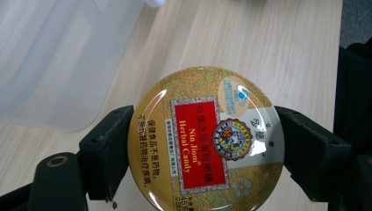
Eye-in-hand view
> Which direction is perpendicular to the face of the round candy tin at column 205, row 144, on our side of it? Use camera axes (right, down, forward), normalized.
x=0.02, y=-0.12, z=-0.99
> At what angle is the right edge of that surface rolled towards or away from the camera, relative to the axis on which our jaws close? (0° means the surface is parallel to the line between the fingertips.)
away by 1 deg
